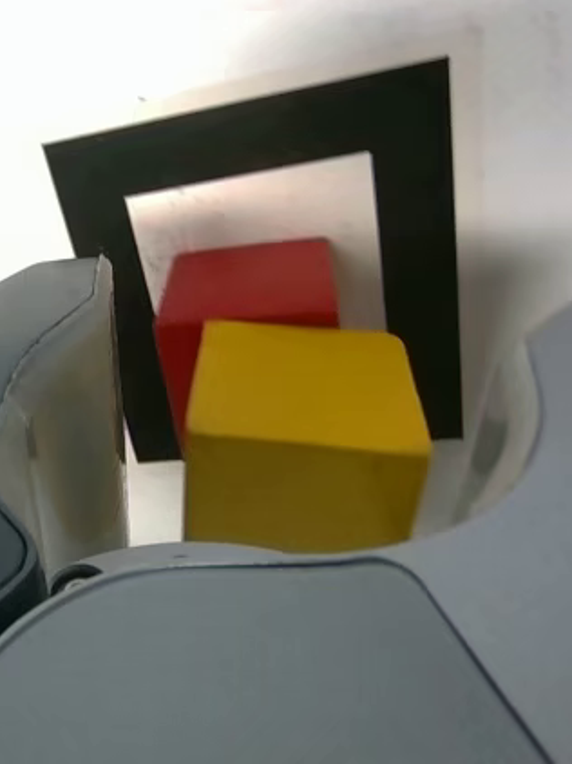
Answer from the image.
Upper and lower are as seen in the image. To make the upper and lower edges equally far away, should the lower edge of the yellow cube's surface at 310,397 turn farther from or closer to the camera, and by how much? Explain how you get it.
Normal (right, down, forward): x=0.04, y=-0.81, z=-0.59
Result: turn it farther from the camera by 53°

